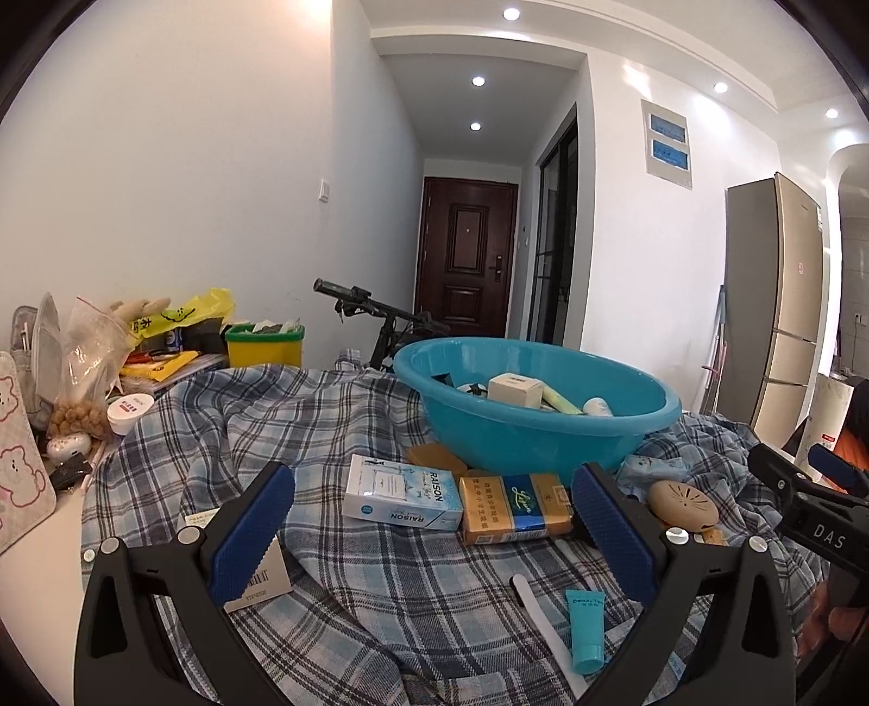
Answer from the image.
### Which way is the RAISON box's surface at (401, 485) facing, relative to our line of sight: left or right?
right

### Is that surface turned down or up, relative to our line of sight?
up

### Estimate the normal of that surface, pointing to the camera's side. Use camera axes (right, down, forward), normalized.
x=0.25, y=-0.95, z=-0.19

